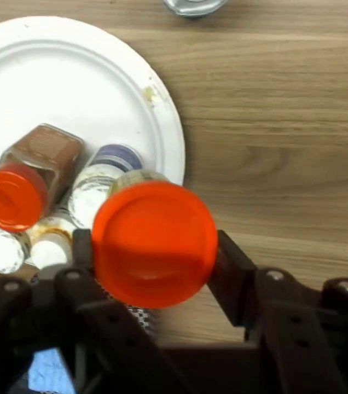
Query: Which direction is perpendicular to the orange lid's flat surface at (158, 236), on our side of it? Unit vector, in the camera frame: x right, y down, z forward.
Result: [0.11, 0.24, -0.97]
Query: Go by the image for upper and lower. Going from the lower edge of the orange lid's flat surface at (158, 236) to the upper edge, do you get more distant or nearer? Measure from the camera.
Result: Nearer.
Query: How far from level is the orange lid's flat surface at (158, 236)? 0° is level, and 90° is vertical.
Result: 13 degrees.
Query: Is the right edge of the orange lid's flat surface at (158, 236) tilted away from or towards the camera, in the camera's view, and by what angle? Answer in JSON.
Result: {"direction": "away", "degrees": 4}
